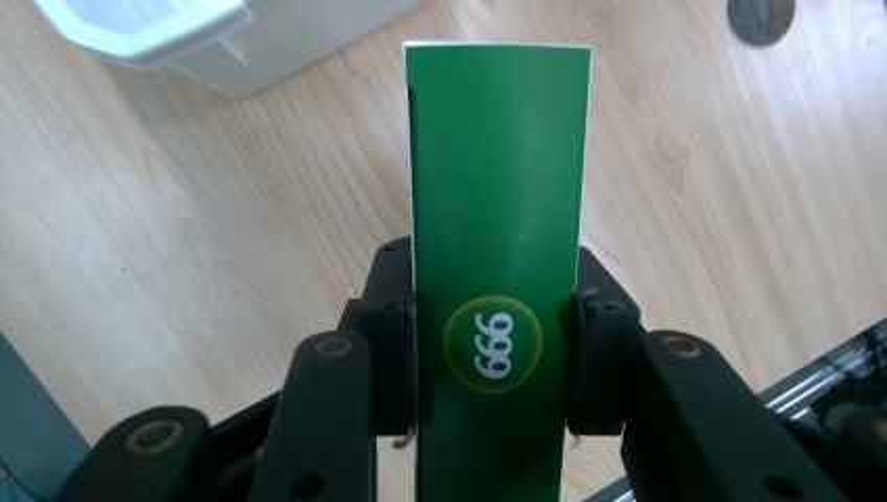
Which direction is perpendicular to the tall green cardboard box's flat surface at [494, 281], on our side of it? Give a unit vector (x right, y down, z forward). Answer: x=-0.01, y=0.20, z=-0.98
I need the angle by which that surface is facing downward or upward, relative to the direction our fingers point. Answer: Up by 6°
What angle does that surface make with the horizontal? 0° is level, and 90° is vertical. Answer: 9°
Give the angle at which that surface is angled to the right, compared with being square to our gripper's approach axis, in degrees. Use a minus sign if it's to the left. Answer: -1
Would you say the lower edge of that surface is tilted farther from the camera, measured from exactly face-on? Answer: Yes
